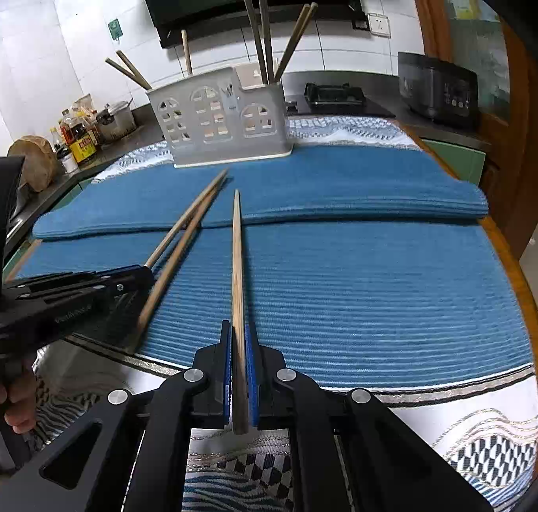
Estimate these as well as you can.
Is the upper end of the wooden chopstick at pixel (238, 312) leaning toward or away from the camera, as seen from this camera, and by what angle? 52 degrees away from the camera.
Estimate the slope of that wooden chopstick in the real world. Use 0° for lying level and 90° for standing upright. 7 degrees.
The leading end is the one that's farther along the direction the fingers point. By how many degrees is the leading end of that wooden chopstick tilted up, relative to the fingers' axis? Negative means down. 26
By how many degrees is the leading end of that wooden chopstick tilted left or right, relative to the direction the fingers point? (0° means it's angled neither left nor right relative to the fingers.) 0 degrees.
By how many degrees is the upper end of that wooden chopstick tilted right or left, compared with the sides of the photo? 1 degree left.
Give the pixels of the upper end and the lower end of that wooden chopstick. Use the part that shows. (236, 190) and (240, 434)
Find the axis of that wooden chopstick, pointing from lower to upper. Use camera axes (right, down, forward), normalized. [-0.11, -0.62, 0.78]
